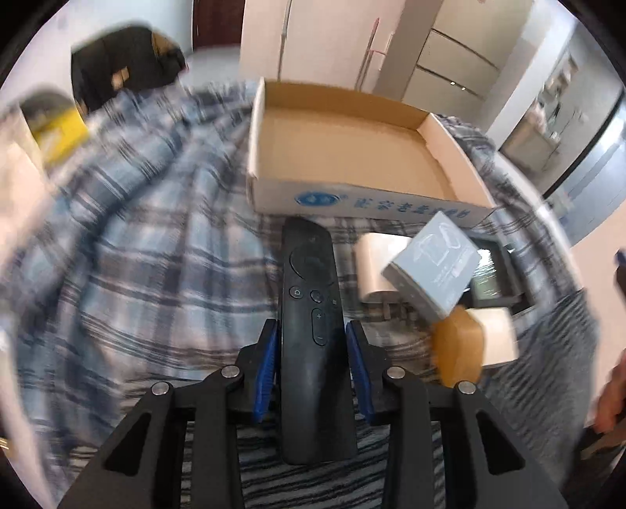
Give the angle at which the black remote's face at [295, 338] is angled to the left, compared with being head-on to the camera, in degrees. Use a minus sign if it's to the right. -9
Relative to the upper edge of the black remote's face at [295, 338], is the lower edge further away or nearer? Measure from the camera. nearer
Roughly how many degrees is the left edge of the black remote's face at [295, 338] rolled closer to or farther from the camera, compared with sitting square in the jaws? 11° closer to the camera
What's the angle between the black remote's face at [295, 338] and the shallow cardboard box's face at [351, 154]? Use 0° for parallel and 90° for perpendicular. 14°
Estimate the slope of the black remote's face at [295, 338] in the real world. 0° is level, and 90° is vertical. 13°
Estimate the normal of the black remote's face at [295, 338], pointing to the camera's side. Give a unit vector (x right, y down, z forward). [0.21, -0.65, -0.73]
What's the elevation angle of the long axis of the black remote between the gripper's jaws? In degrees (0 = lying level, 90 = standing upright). 13°
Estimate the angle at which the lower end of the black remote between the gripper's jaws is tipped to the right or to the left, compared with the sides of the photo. 3° to the right
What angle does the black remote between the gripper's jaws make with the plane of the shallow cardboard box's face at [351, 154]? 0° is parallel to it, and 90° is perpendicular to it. 14°
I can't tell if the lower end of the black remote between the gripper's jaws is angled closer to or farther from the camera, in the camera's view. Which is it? closer to the camera
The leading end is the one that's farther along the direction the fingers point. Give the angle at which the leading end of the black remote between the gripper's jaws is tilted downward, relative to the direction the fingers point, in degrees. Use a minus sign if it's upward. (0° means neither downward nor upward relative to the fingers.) -35
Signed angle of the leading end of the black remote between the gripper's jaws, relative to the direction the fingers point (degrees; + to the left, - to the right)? 3
